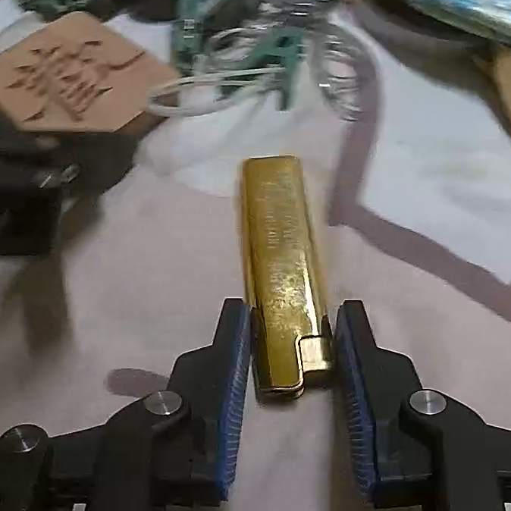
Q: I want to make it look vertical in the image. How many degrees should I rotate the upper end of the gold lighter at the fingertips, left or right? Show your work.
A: Ends: upper (266, 157); lower (298, 397)
Result: turn it right by 7 degrees
